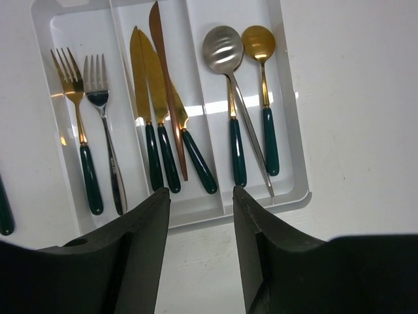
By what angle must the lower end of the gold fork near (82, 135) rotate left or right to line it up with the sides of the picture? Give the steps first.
Ends: lower (97, 214); upper (65, 48)
Result: Turn it 11 deg left
